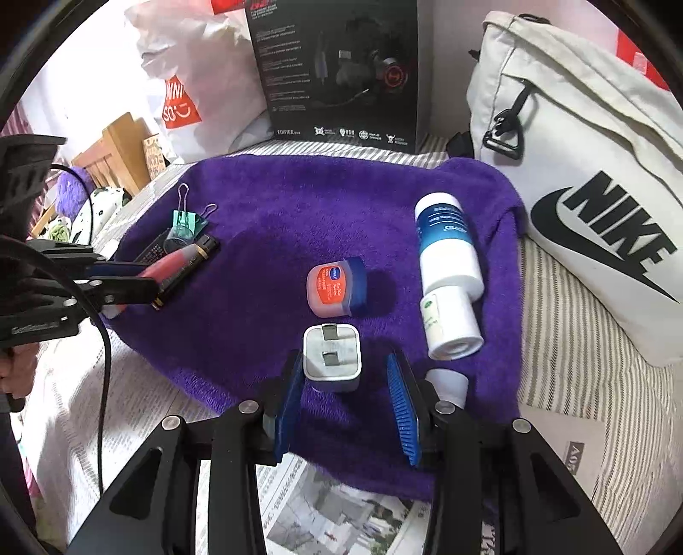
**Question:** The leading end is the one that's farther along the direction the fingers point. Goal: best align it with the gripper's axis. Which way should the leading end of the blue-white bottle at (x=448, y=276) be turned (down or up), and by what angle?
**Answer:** Turn it 48° down.

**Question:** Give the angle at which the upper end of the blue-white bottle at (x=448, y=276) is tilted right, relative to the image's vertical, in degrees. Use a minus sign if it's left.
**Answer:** -4

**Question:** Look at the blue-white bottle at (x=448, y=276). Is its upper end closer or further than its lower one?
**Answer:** Further.

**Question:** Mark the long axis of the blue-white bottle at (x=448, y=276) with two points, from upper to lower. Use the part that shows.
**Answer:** (x=439, y=192) and (x=450, y=361)

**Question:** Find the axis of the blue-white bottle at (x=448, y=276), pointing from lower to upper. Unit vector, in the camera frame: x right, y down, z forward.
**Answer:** (0.14, -0.86, 0.49)

